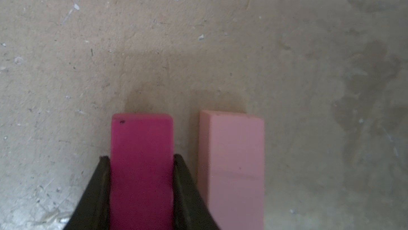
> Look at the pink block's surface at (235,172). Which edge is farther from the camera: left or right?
Right
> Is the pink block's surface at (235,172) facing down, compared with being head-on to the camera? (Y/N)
Y
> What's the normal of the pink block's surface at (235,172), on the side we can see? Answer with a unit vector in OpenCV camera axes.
x=0.36, y=0.14, z=-0.92
